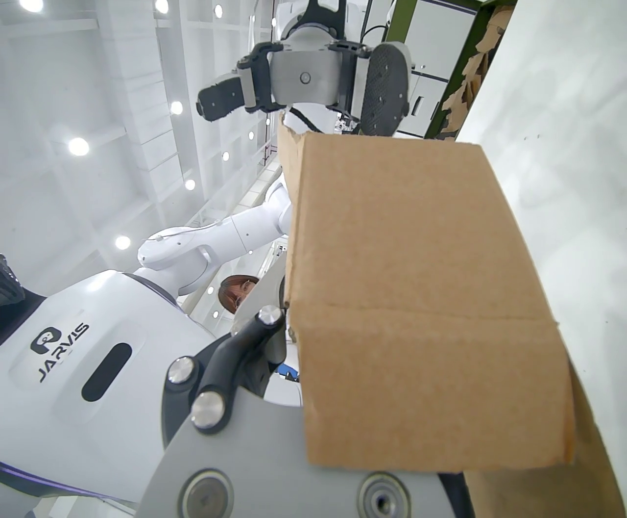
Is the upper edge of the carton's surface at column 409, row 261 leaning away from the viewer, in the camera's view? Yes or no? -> Yes.
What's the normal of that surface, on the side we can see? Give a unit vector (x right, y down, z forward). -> (0.00, -0.51, -0.86)
